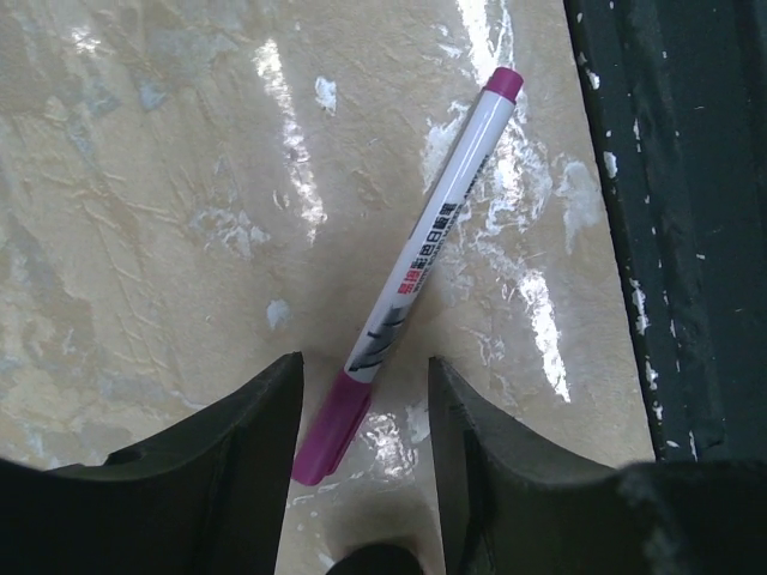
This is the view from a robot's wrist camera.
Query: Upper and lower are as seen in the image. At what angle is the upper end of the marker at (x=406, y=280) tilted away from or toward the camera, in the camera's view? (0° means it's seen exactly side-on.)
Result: 10 degrees toward the camera
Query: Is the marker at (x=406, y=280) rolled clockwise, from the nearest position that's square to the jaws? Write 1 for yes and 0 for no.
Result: 1
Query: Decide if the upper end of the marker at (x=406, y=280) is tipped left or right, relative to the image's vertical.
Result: Right
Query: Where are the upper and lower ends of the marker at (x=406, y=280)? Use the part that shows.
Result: (x=512, y=70) and (x=304, y=484)
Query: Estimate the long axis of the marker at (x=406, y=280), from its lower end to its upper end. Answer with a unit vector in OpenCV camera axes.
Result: x=0.44, y=-0.88, z=-0.18
